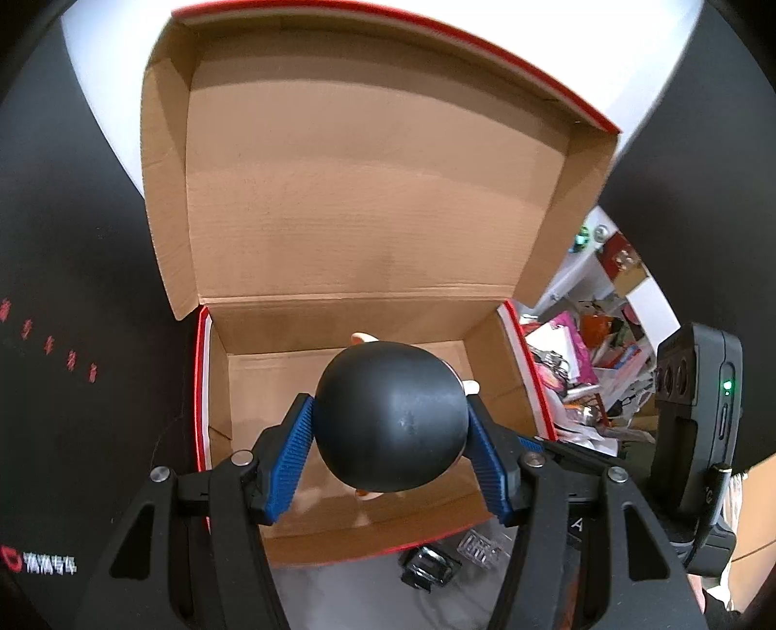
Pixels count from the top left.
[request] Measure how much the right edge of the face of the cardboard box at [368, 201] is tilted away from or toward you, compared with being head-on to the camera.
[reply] 14 degrees away from me.
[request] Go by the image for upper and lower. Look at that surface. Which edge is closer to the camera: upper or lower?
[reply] The upper edge.
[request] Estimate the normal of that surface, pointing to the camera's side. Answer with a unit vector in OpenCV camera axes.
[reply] (0.28, 0.62, -0.73)
